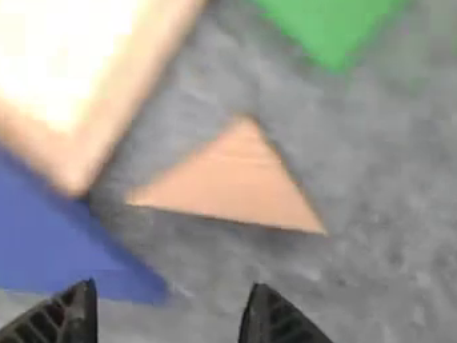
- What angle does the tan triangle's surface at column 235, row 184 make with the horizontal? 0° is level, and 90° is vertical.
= 3°
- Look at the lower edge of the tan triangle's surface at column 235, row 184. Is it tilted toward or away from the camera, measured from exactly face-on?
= away from the camera
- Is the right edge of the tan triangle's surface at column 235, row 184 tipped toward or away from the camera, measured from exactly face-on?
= away from the camera
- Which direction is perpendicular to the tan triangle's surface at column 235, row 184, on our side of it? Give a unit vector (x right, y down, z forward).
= x=0.20, y=0.21, z=-0.96
